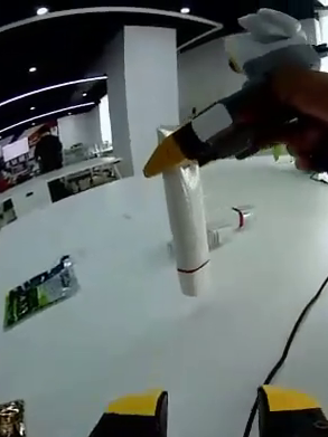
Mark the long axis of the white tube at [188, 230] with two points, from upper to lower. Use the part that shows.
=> [178, 165] and [198, 295]
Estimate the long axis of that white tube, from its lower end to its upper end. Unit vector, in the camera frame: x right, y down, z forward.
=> [-0.18, -0.96, -0.20]
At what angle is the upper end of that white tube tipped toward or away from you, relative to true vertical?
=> 9° away
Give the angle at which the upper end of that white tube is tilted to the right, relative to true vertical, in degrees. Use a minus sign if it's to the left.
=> -3
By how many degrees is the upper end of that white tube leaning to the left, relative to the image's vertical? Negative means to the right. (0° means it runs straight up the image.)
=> 9
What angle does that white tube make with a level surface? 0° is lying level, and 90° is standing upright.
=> 80°
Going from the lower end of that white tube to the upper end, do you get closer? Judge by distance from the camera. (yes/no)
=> yes
